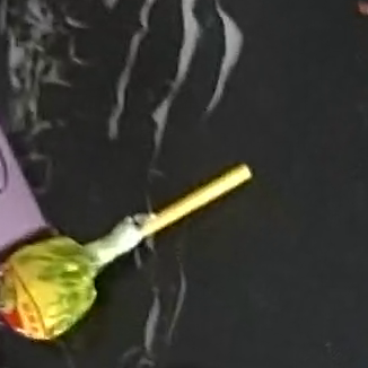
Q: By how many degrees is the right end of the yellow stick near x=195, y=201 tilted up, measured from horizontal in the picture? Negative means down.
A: 29
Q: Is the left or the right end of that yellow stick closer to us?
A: The left end.
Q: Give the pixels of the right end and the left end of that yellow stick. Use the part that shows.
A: x=251, y=170 and x=140, y=232
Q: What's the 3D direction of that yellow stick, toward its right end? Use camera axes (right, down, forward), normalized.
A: [0.86, -0.47, 0.21]
